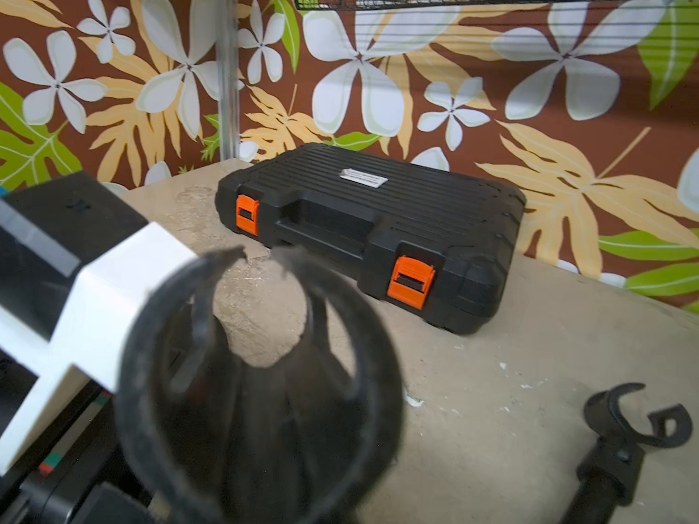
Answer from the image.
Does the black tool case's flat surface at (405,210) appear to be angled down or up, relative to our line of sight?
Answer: up
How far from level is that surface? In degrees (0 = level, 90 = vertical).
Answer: 0°
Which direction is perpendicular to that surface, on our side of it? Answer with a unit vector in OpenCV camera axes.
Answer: [0.16, -0.83, -0.54]
